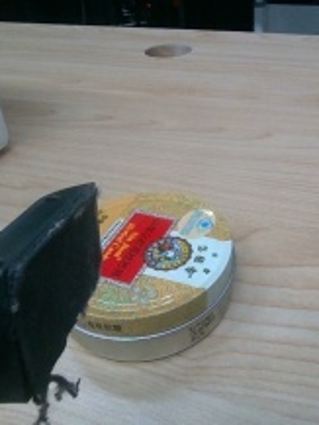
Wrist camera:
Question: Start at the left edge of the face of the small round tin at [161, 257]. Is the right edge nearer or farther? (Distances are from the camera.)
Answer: nearer

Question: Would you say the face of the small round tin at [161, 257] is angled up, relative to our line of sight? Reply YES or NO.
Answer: YES

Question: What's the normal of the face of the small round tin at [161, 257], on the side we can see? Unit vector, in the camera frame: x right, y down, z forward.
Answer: [-0.13, -0.79, -0.60]

